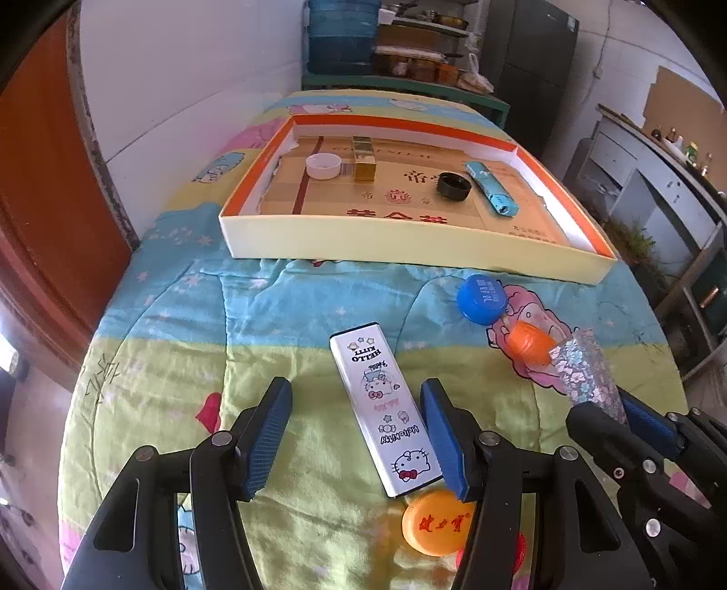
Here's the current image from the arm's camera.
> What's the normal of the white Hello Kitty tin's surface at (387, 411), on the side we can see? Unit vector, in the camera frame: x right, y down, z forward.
[0.05, -0.61, -0.79]
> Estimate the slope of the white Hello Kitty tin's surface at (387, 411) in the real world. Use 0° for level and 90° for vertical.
2 deg.
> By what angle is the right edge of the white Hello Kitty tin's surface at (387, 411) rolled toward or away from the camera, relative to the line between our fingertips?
1 deg away.
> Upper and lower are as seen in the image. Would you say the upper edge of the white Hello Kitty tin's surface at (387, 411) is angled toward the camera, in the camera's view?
No.
